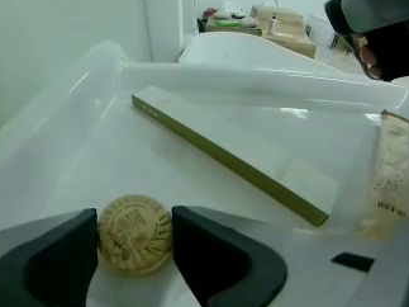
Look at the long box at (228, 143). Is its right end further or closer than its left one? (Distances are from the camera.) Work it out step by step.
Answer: Ends: right (332, 210); left (135, 88)
Axis, left to right (right, down, forward): (0.76, 0.53, -0.38)
Result: closer
